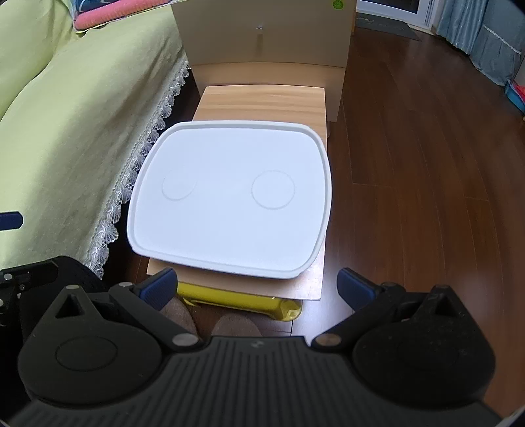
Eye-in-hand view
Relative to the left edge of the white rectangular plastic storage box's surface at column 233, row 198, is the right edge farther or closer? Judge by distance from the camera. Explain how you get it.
Normal (right, down, forward): x=-0.11, y=-0.36, z=-0.92
Result: closer
